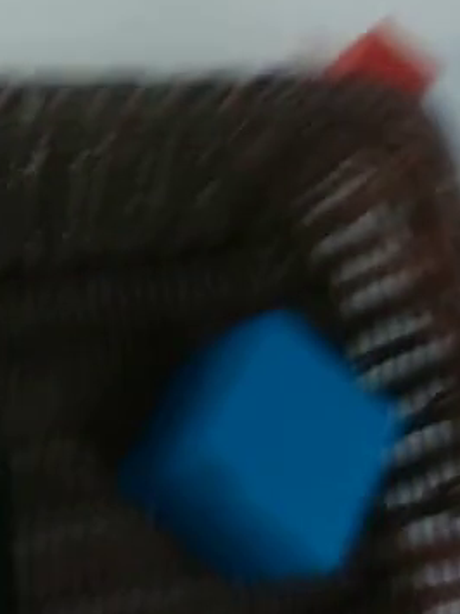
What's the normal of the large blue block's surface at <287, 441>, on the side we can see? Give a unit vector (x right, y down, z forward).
[0.50, -0.22, -0.84]
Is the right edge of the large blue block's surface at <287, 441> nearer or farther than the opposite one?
farther
